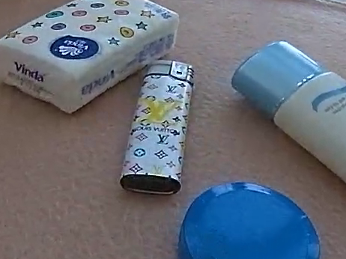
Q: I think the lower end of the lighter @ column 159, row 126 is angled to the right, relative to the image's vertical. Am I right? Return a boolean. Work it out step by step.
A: Ends: lower column 149, row 193; upper column 172, row 61
Result: false
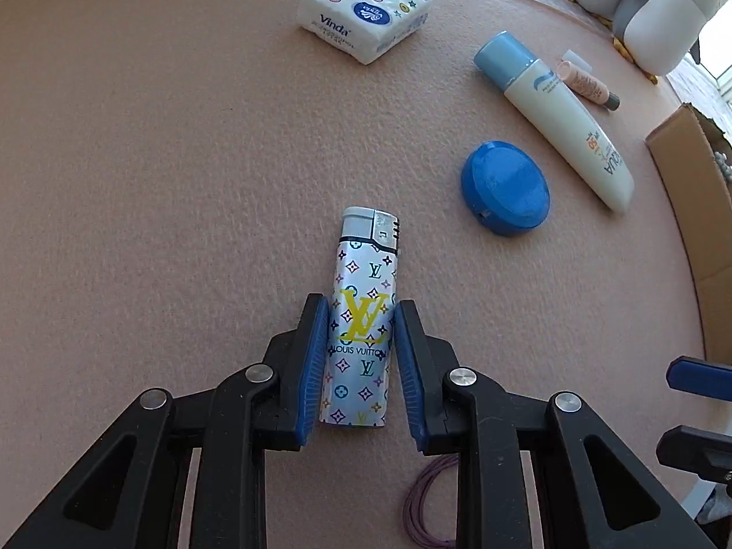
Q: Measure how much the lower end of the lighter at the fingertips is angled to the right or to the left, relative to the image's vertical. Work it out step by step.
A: Ends: lower column 352, row 426; upper column 371, row 208
Result: 5 degrees to the left
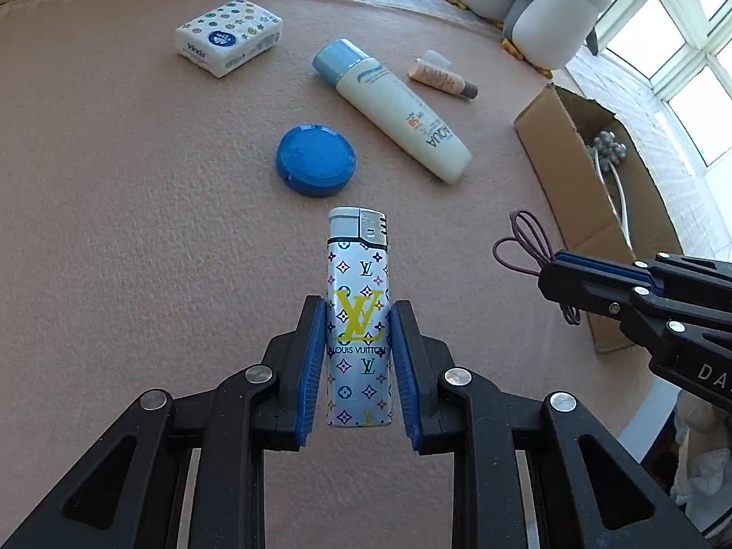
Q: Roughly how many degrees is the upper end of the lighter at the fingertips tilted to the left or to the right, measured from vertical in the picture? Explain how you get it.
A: Ends: upper column 356, row 207; lower column 361, row 426
Result: 1 degree to the left
